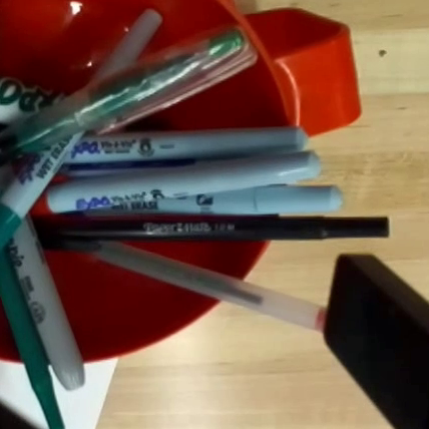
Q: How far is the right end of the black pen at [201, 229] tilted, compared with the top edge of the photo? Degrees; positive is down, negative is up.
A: 0
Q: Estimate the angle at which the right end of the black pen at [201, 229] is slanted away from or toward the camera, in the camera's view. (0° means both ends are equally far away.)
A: Toward by 15 degrees
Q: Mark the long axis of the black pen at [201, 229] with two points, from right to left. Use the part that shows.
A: [389, 227] and [36, 230]
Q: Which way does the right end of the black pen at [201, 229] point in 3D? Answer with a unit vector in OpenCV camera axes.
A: [0.97, -0.02, -0.23]
